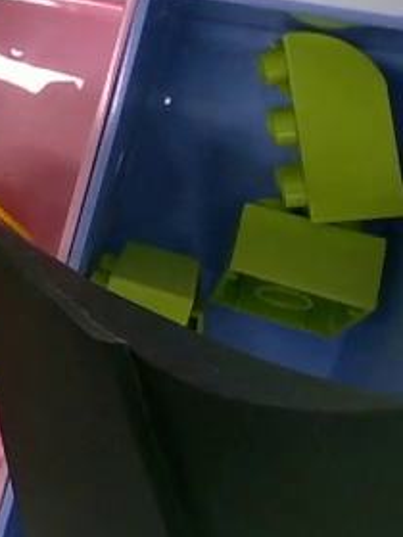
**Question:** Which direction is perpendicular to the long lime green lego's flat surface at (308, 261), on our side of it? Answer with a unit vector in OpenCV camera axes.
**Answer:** (0.12, -0.32, -0.94)

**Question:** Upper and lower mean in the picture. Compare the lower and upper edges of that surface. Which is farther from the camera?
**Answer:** The upper edge.

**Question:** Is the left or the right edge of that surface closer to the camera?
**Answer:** The left edge.

